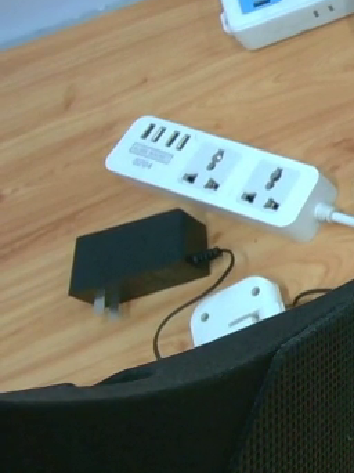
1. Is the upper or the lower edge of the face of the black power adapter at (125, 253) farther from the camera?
Upper.
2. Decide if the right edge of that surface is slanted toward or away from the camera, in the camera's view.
Toward.
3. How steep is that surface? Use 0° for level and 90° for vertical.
1°.
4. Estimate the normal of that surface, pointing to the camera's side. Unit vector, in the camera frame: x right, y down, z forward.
x=-0.55, y=-0.39, z=-0.74
